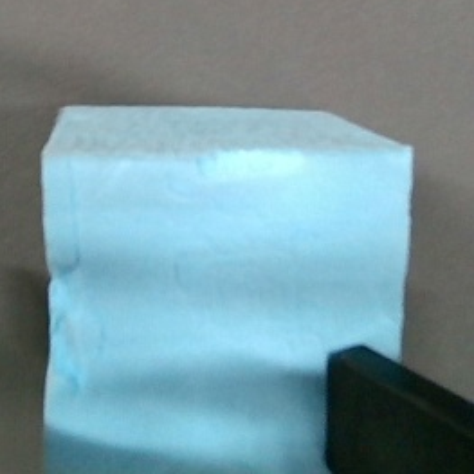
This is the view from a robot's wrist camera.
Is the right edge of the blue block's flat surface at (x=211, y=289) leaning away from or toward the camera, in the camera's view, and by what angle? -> 8° away from the camera.
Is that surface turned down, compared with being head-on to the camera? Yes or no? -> Yes.
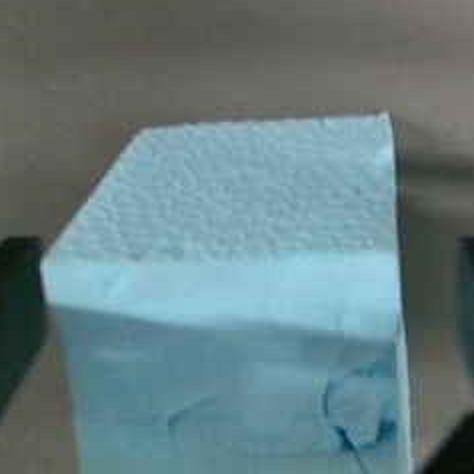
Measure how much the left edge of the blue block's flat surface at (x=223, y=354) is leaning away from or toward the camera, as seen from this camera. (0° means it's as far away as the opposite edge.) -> 10° away from the camera.
